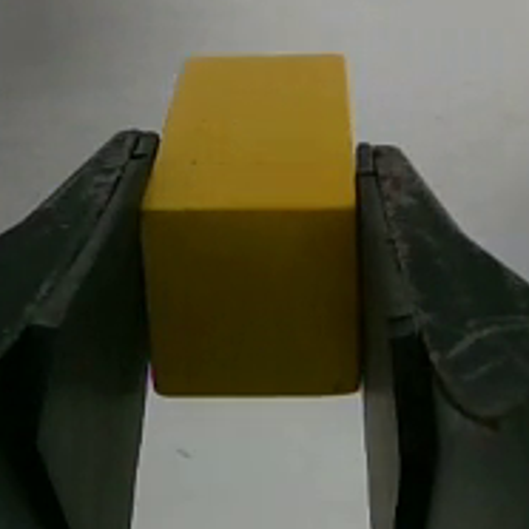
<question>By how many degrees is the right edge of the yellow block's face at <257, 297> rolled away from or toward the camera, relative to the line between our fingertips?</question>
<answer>2° away from the camera</answer>
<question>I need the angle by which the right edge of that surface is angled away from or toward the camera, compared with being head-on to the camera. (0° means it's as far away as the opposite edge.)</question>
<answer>0°</answer>
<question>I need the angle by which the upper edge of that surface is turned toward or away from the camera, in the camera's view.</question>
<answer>35° toward the camera</answer>
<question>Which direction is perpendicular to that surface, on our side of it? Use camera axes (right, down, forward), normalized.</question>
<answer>x=0.00, y=0.55, z=-0.83</answer>
